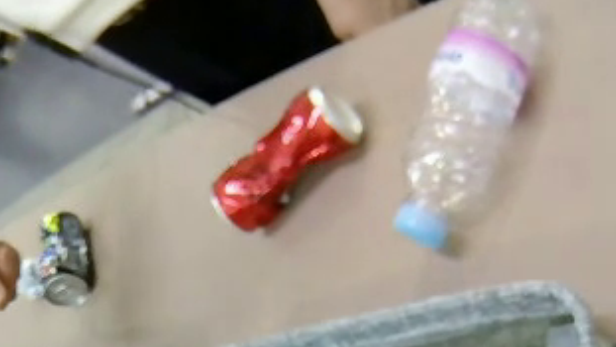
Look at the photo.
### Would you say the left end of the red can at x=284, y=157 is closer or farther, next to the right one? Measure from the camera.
farther

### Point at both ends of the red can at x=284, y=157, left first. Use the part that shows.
x=224, y=217 and x=344, y=98

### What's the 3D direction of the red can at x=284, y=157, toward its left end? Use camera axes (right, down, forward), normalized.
[-0.67, 0.64, 0.38]

